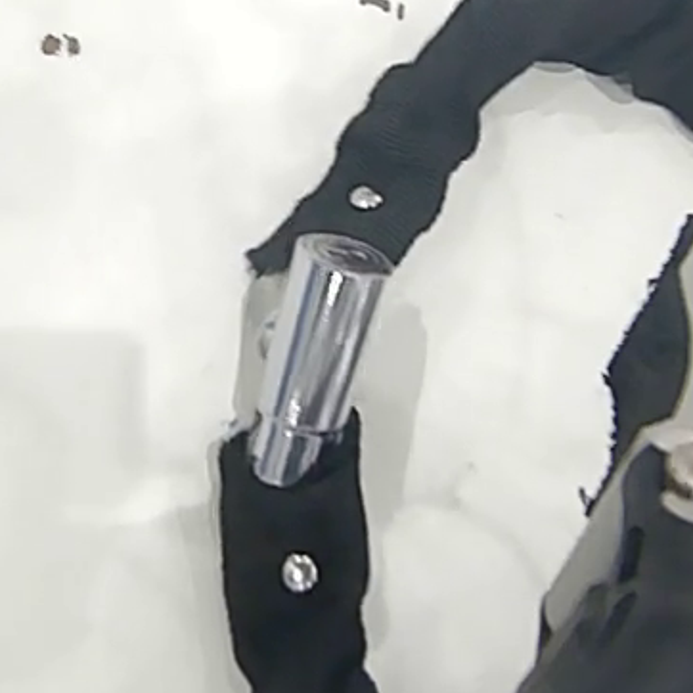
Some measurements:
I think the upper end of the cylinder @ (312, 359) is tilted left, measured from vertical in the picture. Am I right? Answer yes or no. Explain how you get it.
Ends: upper (344, 236); lower (278, 487)
Result: No
